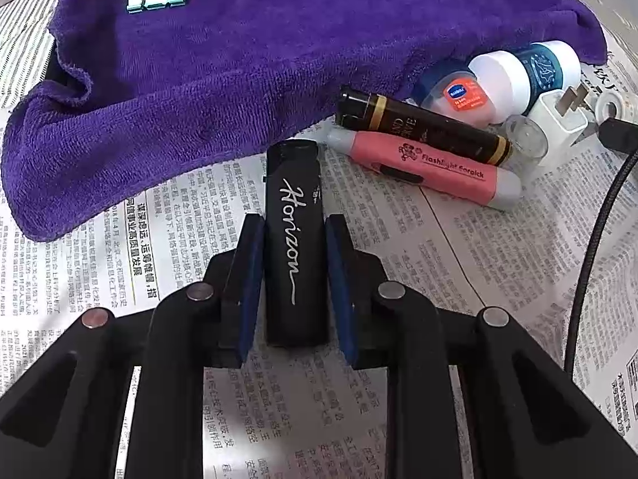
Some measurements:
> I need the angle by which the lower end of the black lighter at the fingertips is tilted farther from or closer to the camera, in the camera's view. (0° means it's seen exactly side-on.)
closer by 17 degrees
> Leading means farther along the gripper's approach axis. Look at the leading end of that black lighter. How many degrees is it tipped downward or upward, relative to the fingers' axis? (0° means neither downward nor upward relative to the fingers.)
up by 41 degrees
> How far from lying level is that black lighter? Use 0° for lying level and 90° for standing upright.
1 degree
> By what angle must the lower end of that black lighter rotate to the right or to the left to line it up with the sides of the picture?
turn it left by 2 degrees
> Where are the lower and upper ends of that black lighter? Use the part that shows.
(298, 347) and (290, 139)
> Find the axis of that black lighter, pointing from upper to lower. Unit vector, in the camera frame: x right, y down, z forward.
x=0.07, y=0.96, z=-0.28
